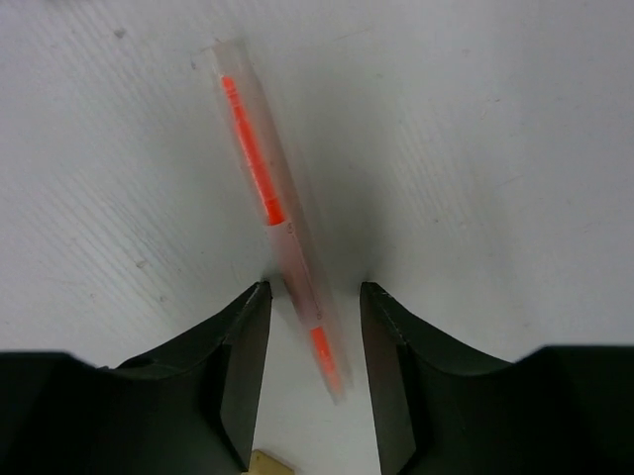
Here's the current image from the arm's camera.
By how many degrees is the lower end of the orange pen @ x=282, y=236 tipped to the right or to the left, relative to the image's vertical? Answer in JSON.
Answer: {"direction": "right", "degrees": 19}
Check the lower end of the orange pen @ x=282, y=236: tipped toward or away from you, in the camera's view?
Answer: Away
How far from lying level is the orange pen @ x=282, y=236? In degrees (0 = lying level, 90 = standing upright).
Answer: 1 degree
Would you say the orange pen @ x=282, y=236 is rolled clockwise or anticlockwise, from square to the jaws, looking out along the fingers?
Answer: Anticlockwise
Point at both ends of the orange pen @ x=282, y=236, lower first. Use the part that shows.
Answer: x=338, y=395 and x=225, y=74
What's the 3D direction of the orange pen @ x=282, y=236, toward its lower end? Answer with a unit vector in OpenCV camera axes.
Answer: [0.25, 0.82, 0.51]
